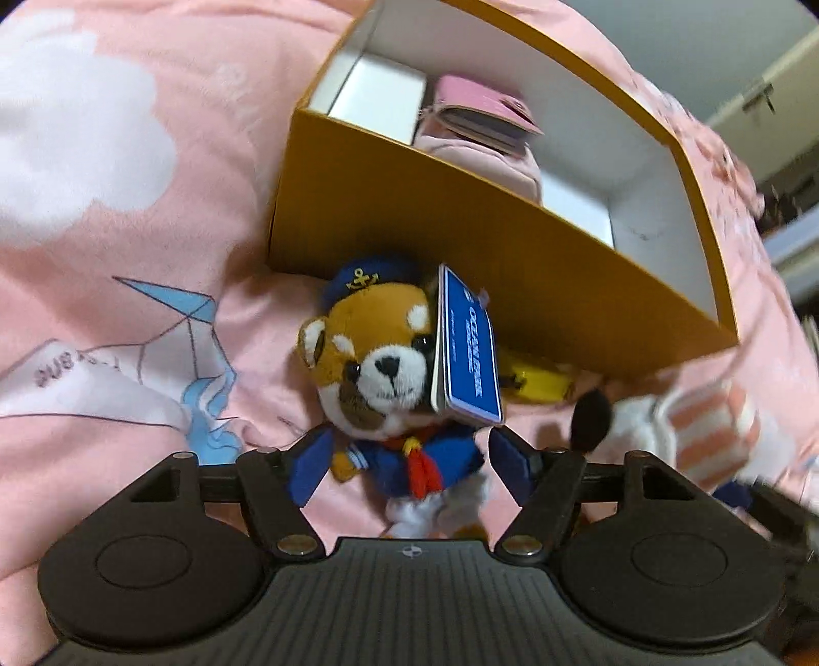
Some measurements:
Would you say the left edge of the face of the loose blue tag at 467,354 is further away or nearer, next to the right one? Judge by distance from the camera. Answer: nearer
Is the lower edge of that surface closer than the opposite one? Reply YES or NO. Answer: YES
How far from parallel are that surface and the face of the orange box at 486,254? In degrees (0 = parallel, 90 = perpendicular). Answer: 79°
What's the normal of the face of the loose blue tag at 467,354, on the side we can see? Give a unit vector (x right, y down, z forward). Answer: [0.75, -0.35, -0.56]
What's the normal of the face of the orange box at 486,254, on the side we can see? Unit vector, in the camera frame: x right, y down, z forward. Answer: [-0.14, 0.90, -0.41]
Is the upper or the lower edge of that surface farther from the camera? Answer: lower
